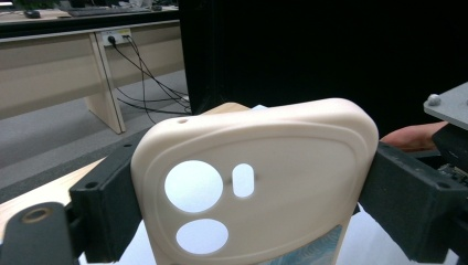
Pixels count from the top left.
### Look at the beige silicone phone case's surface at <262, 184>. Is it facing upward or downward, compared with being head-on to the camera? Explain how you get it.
Normal (right, down, forward): x=0.11, y=0.39, z=-0.92
Result: Downward.

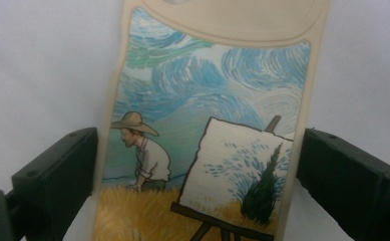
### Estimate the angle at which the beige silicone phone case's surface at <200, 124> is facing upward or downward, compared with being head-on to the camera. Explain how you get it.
Normal (right, down, forward): x=0.11, y=-0.01, z=-0.99
Result: 0°.

